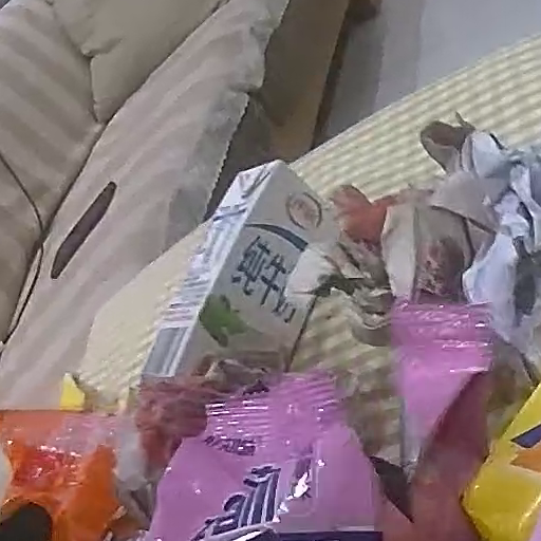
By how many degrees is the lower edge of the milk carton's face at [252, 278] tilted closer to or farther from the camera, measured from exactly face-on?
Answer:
7° closer to the camera.
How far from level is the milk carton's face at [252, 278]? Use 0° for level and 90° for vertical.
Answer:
85°.
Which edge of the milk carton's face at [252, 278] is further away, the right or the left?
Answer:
The right edge.
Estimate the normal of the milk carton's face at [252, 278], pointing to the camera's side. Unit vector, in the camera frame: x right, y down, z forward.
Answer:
(0.52, -0.12, -0.84)
